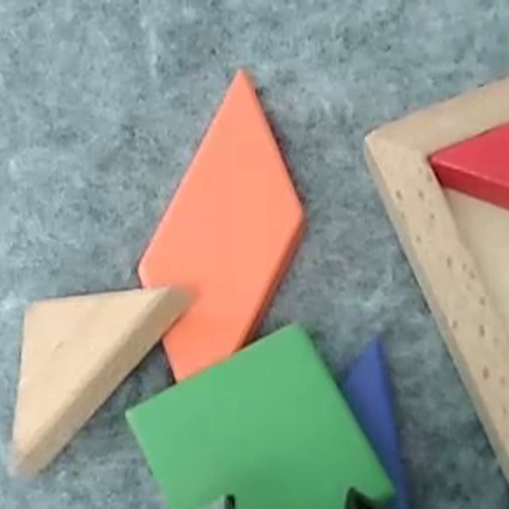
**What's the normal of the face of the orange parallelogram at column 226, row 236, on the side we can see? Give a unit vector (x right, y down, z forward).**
(-0.18, -0.42, -0.89)

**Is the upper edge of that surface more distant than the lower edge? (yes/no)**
Yes.

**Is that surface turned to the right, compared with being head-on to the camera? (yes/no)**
No.

